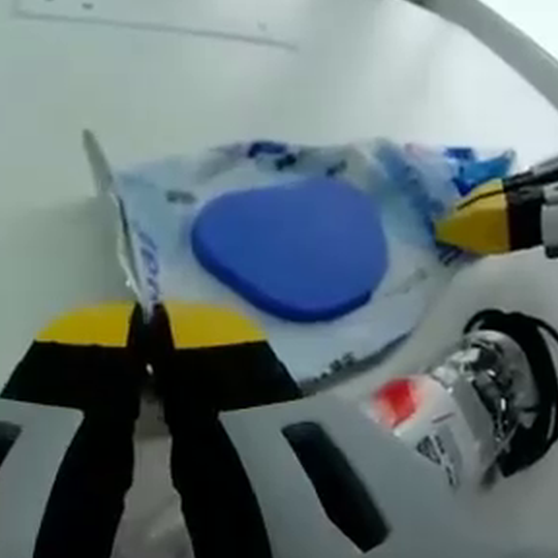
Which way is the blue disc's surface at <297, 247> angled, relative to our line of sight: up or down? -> up
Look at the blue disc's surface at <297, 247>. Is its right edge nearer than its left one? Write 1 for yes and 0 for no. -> 0
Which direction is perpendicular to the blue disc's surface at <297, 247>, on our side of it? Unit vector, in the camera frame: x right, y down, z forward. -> x=0.42, y=-0.52, z=-0.74
